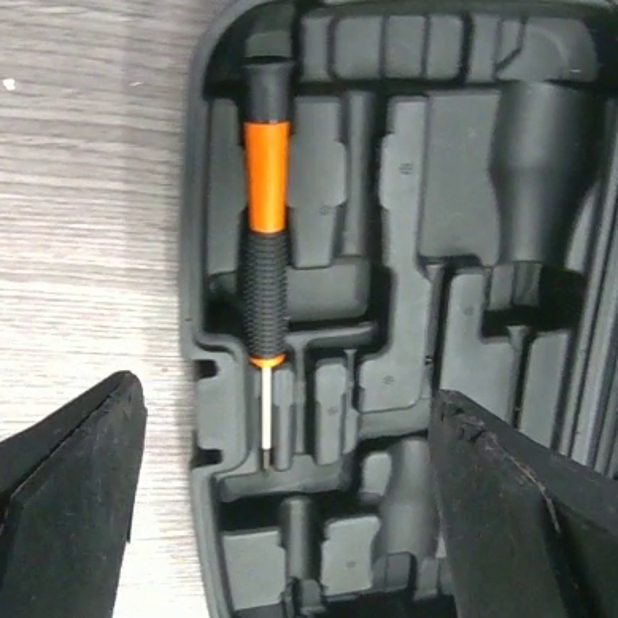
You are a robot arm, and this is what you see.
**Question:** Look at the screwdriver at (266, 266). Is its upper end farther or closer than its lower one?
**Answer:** Closer.

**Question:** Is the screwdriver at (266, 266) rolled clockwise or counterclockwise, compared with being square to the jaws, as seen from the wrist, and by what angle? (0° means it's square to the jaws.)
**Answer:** 1 deg CW.

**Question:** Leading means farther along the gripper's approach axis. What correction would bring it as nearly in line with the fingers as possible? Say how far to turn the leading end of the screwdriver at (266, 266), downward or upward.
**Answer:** Turn it 65 deg down.

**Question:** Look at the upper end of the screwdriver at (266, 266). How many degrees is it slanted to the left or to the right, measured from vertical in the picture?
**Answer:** 0 deg.

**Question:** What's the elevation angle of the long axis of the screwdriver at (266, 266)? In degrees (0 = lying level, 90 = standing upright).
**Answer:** 1 deg.

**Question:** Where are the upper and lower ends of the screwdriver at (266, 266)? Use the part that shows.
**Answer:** (267, 57) and (266, 467)

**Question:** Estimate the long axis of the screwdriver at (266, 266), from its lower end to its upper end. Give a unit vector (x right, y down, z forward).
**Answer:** x=0.03, y=-0.91, z=-0.41

